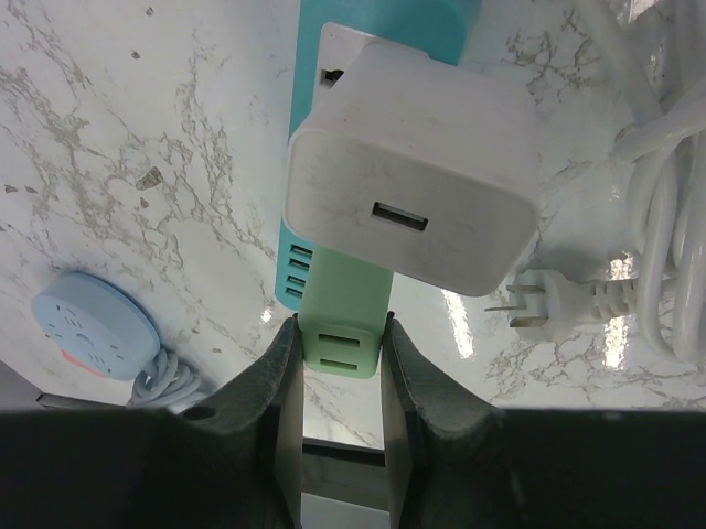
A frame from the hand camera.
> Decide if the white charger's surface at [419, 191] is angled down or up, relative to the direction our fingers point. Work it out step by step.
Normal (right, down, forward): [-0.24, 0.63, -0.73]
Fingers: [-0.01, -0.76, 0.65]
Result: up
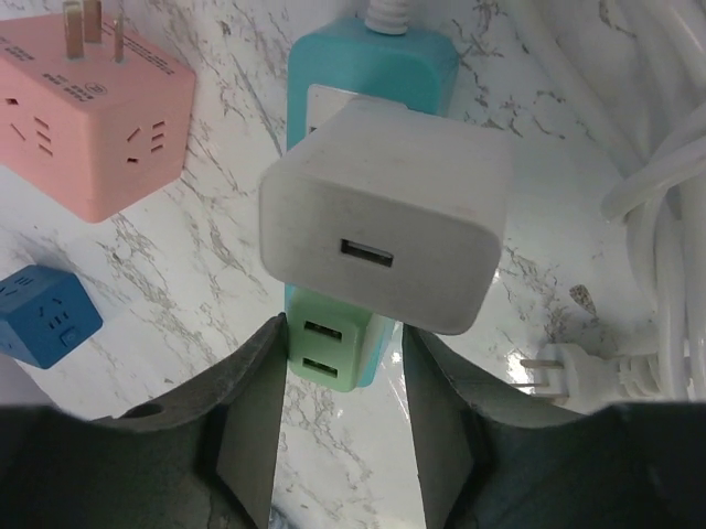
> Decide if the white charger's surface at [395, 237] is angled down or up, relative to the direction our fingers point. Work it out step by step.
Normal (right, down, forward): [-0.30, 0.53, -0.79]
Fingers: [-0.01, -0.76, 0.65]
Result: up
